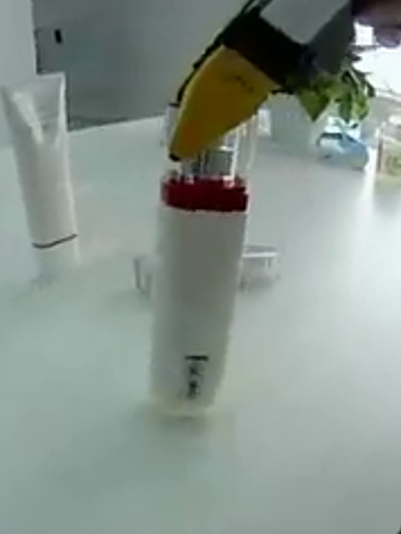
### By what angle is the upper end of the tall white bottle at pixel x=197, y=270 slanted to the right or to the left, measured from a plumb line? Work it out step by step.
Ends: upper x=212, y=128; lower x=181, y=413
Axis, lower to upper (right, down, forward): (0.11, -0.93, -0.36)
Up: (0.02, -0.91, -0.42)
Result: 5 degrees right.

